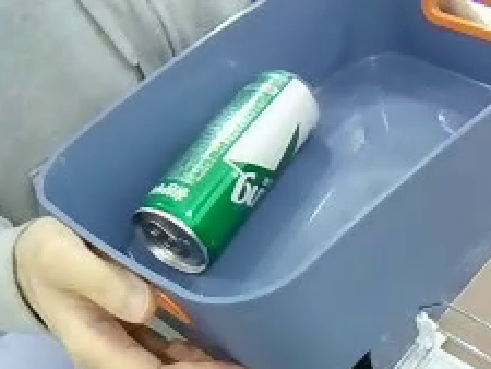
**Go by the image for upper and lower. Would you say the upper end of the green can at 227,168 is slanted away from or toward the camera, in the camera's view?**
Away.

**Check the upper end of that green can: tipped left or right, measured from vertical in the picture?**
Right.

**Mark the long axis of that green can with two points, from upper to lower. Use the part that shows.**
300,78 and 159,260

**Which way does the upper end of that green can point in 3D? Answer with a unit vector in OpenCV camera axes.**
(0.51, -0.71, 0.48)

